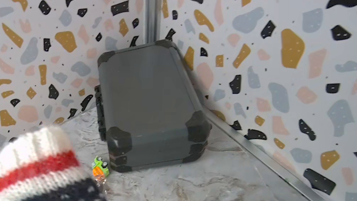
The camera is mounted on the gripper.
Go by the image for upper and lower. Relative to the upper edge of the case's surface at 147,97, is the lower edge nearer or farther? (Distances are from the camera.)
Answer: nearer
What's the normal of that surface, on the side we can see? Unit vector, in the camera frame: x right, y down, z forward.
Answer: x=0.07, y=-0.79, z=-0.61
